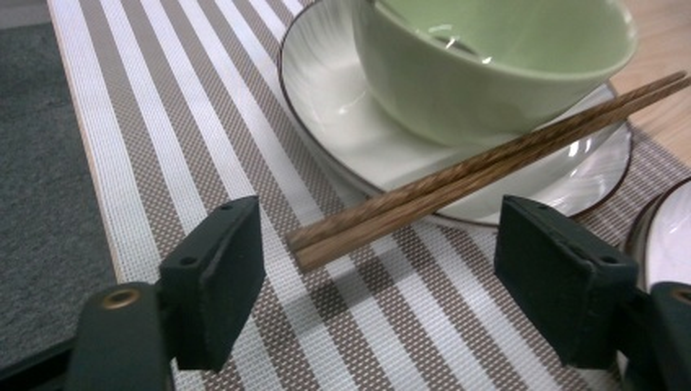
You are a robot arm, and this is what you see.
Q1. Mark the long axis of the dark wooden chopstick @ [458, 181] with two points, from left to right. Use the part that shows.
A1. [292, 255] and [688, 78]

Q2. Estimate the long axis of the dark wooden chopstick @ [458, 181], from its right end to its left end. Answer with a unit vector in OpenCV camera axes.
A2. [-0.86, 0.35, -0.38]

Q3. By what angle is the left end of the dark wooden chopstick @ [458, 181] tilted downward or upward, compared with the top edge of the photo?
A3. downward by 24°

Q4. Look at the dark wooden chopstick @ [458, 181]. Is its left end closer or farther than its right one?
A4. closer

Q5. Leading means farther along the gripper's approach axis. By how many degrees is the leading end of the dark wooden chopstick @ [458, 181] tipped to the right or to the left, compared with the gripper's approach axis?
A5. to the right by 61°

